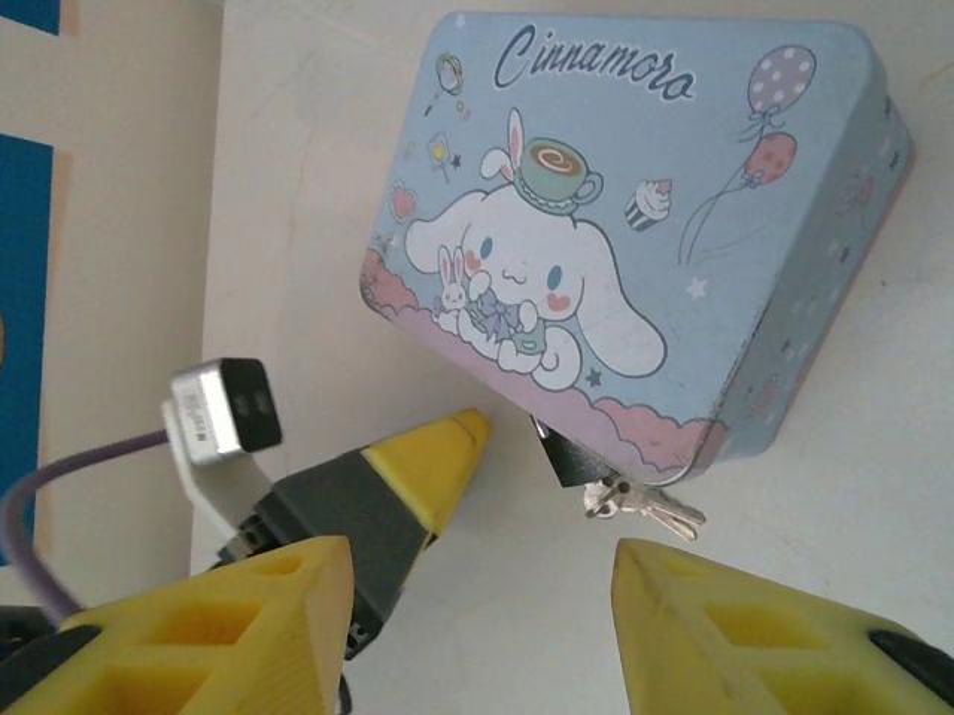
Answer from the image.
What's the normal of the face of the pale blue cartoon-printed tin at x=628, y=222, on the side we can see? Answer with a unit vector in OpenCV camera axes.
x=-0.70, y=-0.04, z=-0.72
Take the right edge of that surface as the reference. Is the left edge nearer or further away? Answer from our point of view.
Further away
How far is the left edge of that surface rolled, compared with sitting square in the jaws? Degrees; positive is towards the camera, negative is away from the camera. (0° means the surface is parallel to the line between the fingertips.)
-44
